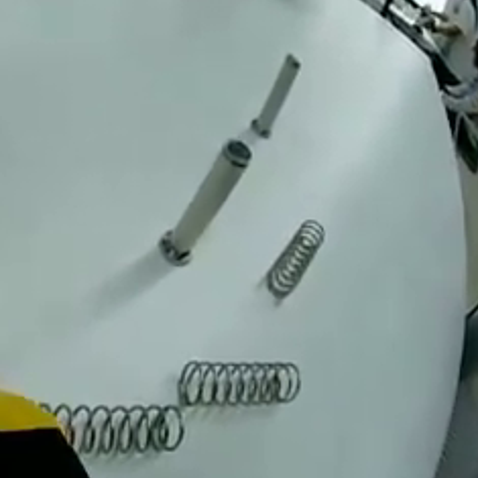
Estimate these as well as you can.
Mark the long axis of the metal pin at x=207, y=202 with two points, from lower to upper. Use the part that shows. x=167, y=259 and x=243, y=143
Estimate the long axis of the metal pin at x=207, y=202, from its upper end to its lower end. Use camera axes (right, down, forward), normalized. x=-0.52, y=0.59, z=0.62
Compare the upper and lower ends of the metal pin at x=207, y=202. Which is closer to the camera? Upper
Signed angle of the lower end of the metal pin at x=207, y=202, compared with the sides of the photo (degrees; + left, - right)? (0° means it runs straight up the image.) 33
